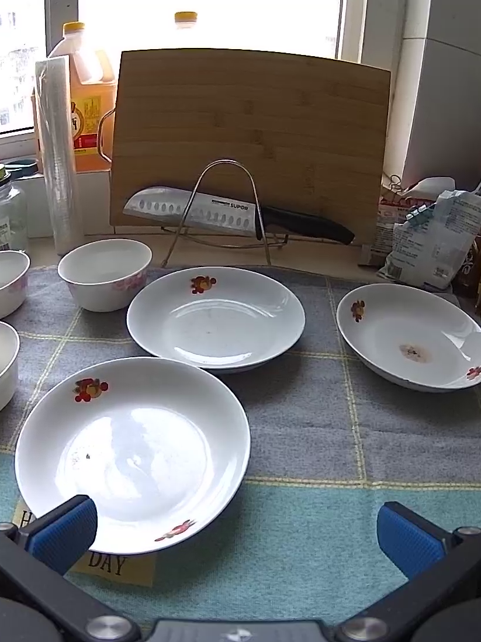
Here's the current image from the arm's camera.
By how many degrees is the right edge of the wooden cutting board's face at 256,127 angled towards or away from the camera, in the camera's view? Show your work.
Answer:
Normal (right, down, forward): [-0.03, 0.29, -0.96]
Result: 0 degrees.
